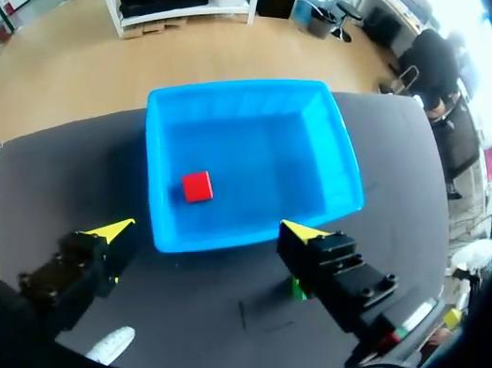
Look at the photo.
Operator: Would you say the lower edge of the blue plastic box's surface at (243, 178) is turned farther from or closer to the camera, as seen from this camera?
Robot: Closer to the camera
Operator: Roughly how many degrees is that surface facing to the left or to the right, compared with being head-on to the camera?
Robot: To the right by 12°
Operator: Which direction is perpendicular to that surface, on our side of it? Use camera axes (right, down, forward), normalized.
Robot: (0.21, -0.17, -0.96)
